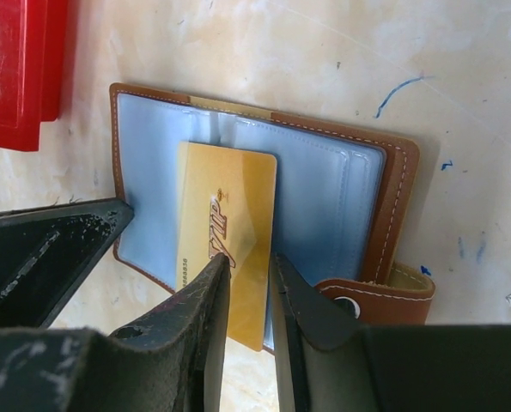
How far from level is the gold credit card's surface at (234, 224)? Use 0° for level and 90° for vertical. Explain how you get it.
Normal (right, down, forward): x=-0.62, y=0.17, z=-0.77
Up: x=-0.60, y=0.17, z=-0.78
Result: 1 deg
